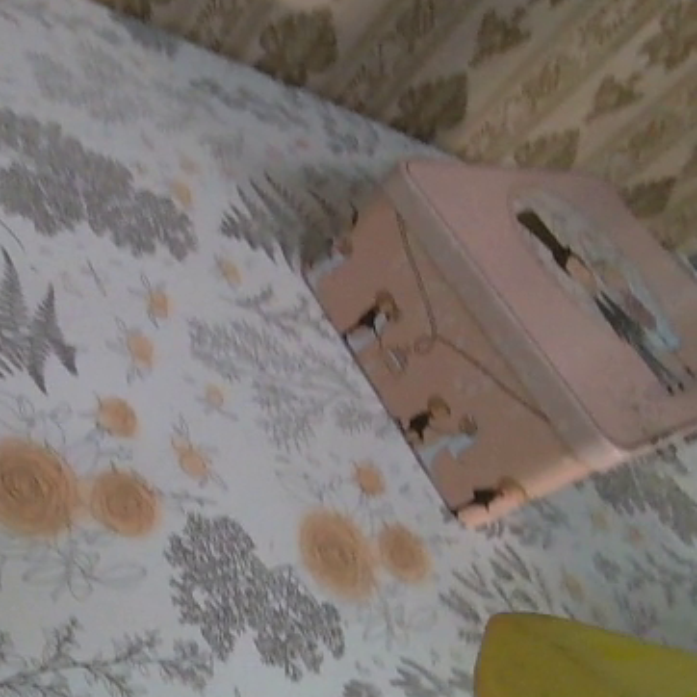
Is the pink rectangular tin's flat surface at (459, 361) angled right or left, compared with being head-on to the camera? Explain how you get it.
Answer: Normal (right, down, forward): x=-0.61, y=0.12, z=-0.78
Result: Left
